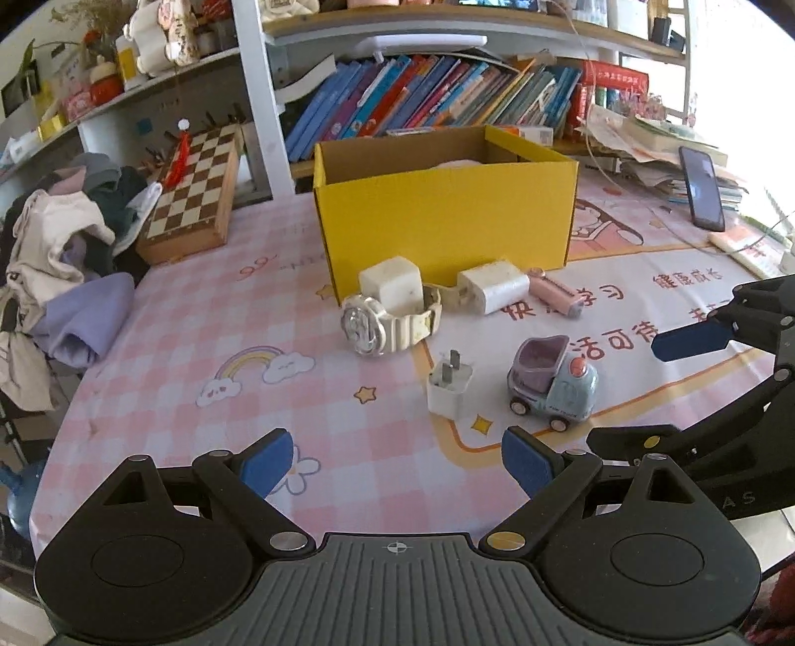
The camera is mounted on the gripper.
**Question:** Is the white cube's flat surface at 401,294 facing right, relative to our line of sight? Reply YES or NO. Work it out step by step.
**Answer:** Normal (right, down, forward): (0.56, 0.32, -0.77)
Result: YES

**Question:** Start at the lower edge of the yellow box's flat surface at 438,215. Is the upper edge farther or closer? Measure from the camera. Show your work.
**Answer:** Normal (right, down, forward): (0.20, 0.61, -0.76)
Result: closer

